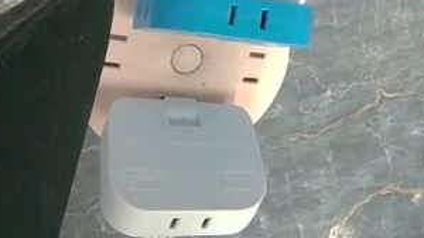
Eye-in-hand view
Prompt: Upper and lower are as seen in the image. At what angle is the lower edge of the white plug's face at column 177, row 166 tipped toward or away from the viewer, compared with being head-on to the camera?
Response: Toward by 38°

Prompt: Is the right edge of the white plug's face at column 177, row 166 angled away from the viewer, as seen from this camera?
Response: Yes

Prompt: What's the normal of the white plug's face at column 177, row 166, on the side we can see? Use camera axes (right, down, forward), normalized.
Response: x=0.30, y=-0.64, z=-0.71

